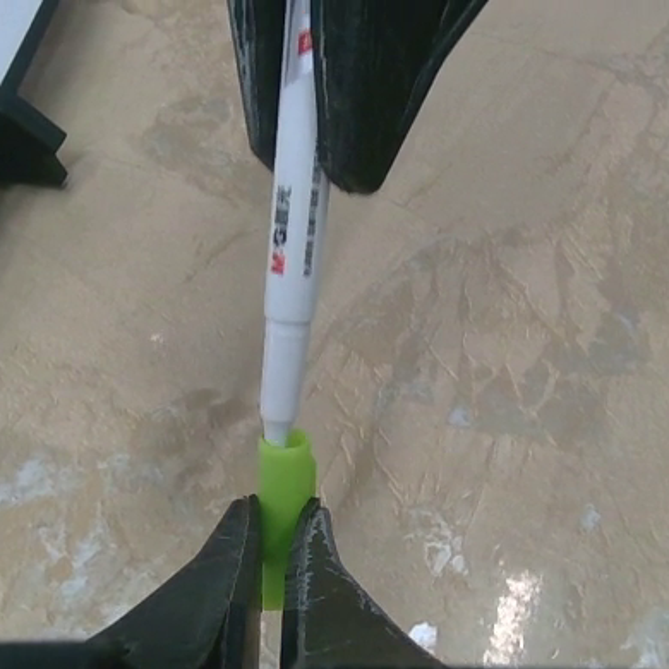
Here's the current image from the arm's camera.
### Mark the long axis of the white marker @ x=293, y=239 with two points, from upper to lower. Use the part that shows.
x=307, y=0 and x=281, y=445

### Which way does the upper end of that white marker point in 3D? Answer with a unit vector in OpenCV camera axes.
[0.08, -0.95, -0.29]

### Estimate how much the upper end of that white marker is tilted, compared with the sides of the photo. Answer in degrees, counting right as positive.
3

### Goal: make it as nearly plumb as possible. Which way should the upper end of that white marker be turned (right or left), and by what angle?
turn it left by 1°

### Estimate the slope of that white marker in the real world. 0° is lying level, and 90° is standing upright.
52°

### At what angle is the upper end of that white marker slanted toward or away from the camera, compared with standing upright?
away by 38°

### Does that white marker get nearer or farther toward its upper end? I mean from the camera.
nearer

